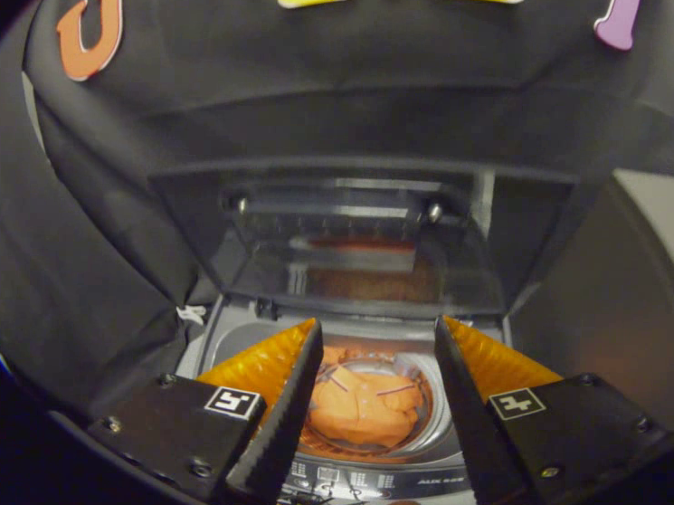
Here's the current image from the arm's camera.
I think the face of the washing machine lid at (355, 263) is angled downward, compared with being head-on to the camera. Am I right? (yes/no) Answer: Yes.
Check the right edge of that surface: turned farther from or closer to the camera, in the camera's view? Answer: Closer.
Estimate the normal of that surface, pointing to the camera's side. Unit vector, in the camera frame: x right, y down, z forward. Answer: x=-0.16, y=0.75, z=-0.64
